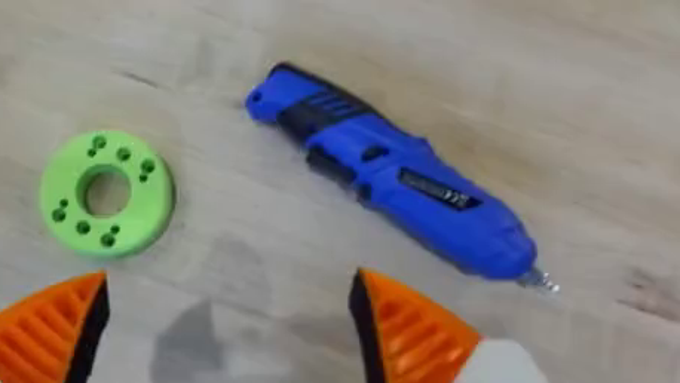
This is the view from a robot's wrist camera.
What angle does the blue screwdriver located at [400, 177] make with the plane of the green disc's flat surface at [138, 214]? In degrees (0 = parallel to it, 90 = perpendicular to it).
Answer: 4°
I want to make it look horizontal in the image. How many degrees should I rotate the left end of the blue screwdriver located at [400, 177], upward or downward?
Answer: Turn it down by 36°
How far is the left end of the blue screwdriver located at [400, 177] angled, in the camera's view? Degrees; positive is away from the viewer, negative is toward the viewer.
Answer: 3
